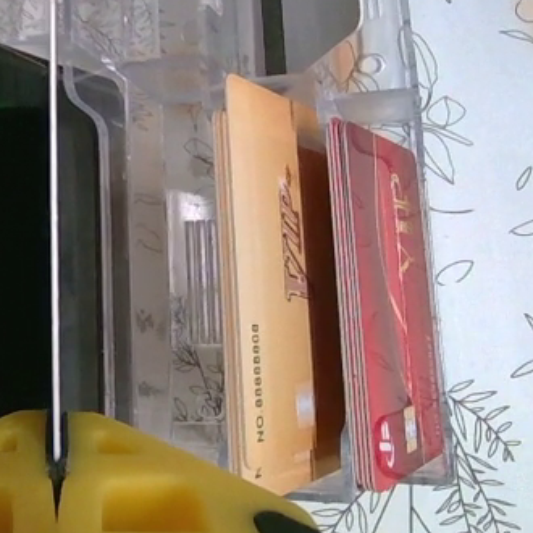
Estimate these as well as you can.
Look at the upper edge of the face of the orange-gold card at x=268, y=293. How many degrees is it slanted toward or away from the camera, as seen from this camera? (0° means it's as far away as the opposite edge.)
away by 4 deg
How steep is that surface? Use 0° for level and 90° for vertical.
61 deg
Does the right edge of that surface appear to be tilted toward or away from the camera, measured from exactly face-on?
away
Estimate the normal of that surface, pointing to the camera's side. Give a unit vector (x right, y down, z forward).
[0.86, -0.06, -0.51]
